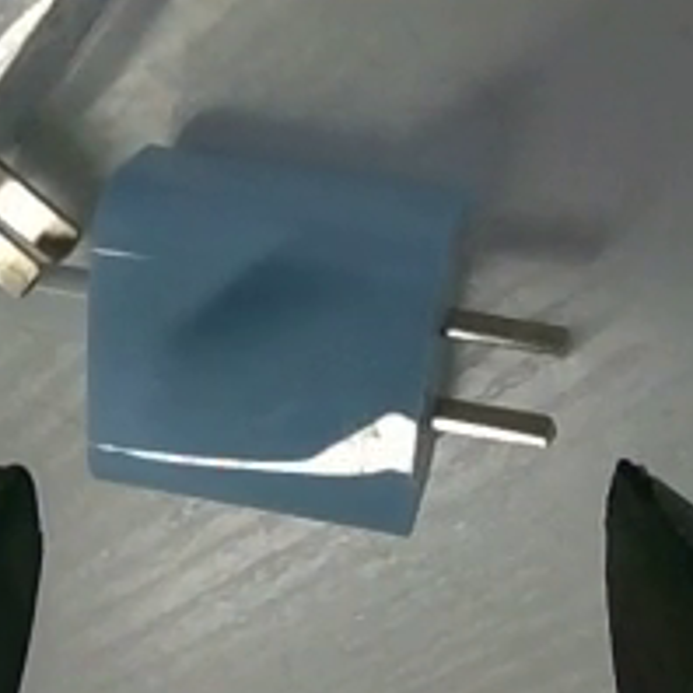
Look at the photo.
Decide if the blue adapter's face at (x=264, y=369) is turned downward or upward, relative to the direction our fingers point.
up

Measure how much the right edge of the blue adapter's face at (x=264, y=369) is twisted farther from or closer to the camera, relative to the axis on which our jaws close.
closer by 10°

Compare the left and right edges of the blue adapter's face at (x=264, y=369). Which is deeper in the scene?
left

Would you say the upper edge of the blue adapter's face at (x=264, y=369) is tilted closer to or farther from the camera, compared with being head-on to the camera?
closer

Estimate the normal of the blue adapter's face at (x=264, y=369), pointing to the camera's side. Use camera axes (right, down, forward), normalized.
[-0.20, 0.39, -0.90]

